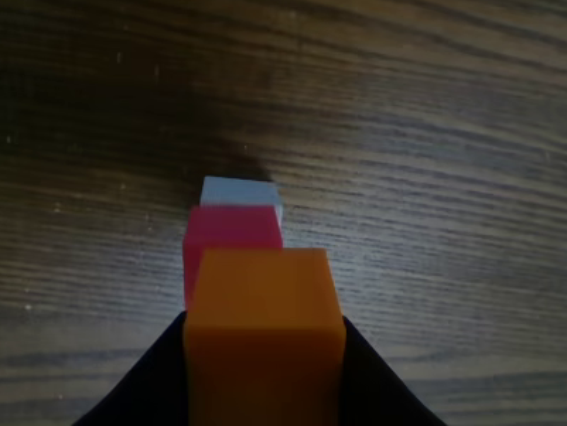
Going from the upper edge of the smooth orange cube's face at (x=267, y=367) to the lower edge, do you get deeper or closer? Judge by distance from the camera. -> Deeper
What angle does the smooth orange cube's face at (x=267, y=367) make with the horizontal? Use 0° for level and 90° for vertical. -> 2°
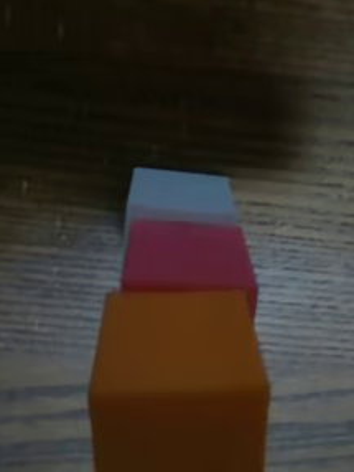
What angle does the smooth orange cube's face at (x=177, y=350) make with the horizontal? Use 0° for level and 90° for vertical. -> 80°
